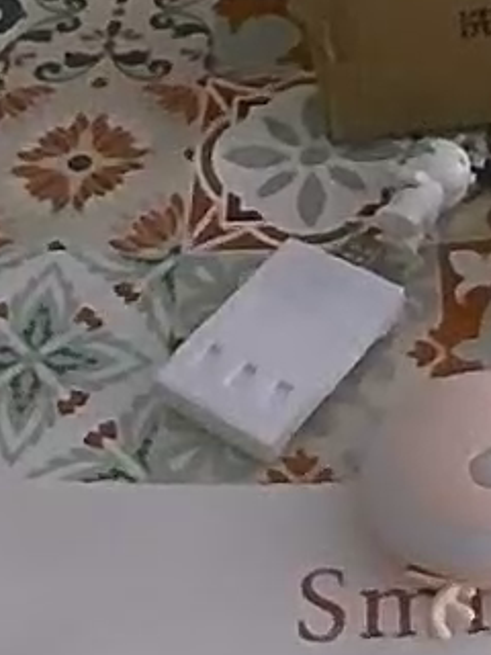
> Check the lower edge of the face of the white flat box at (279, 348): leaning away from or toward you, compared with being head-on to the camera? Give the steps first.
Normal (right, down, forward): x=-0.09, y=-0.61, z=-0.78
Result: Toward me
